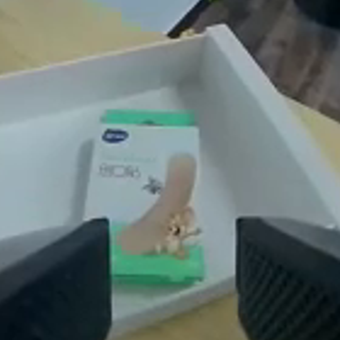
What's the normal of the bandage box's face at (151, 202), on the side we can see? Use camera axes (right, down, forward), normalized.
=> (0.03, -0.47, -0.88)
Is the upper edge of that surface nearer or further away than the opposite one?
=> further away
